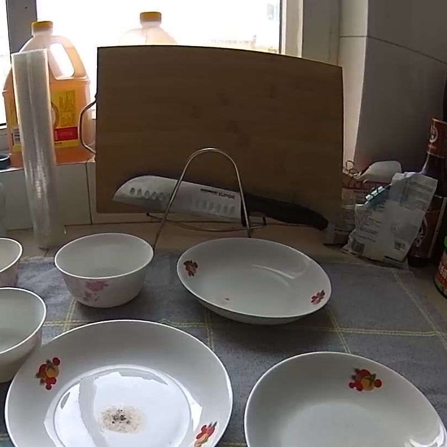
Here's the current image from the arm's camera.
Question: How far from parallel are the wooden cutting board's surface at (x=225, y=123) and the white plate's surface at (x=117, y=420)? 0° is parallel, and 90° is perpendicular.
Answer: 71°

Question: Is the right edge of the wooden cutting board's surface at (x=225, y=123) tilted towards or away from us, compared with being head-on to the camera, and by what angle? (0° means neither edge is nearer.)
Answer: away by 9°

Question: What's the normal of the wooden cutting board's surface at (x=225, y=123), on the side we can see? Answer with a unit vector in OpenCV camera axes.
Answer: [0.14, 0.09, -0.99]

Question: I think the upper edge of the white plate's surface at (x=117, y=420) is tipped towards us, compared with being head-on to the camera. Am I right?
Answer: no

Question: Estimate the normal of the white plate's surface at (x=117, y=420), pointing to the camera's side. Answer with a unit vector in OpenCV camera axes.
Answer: [0.08, -0.91, -0.40]

